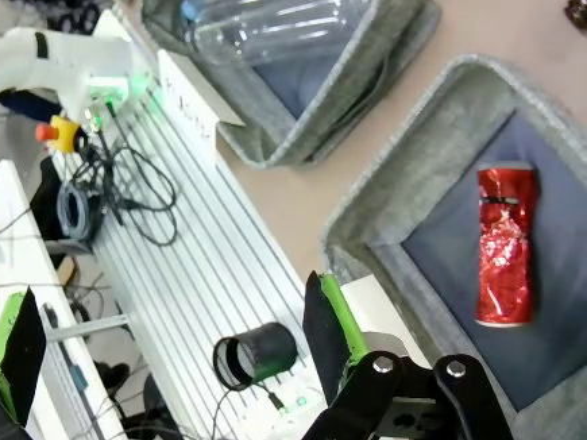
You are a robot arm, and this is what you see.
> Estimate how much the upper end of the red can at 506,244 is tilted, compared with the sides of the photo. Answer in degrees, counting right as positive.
3
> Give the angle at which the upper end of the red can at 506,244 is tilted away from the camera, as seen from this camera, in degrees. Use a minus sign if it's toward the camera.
-3
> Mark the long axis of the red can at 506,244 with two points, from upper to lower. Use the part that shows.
506,162 and 499,326
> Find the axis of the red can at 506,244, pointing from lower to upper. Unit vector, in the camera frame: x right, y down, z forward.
[0.03, -1.00, 0.00]
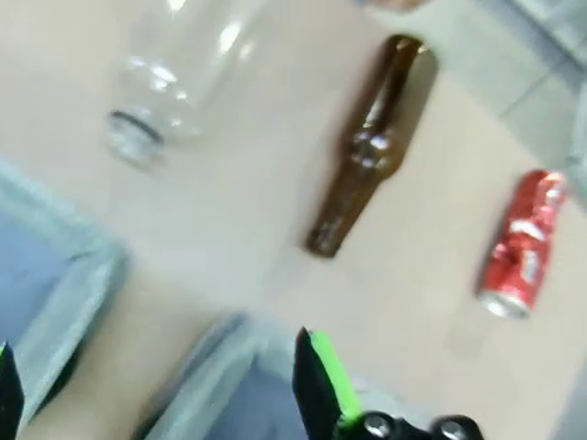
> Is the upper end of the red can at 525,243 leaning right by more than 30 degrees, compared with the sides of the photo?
no
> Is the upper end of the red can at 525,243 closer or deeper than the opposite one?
deeper
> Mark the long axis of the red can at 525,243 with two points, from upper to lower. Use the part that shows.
544,168 and 500,316
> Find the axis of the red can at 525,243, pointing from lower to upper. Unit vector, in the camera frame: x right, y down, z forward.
[0.42, -0.88, 0.23]
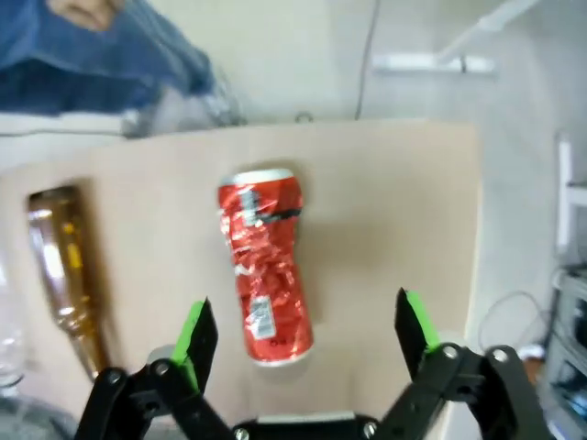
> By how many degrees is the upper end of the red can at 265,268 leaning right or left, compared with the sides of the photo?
9 degrees left
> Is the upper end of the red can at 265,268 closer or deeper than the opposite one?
closer
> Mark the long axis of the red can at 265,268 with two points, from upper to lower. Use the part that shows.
252,171 and 281,364
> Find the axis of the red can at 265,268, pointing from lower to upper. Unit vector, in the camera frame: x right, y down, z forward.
[-0.12, -0.98, -0.15]
